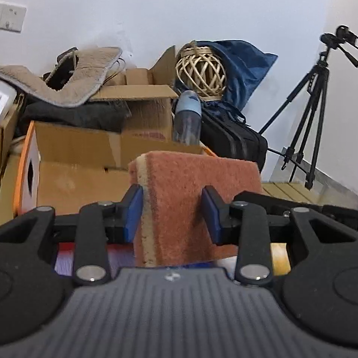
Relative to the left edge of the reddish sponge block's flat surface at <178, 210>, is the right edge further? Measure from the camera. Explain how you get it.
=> Normal (right, down, forward): [0.57, -0.20, -0.80]
Result: yep
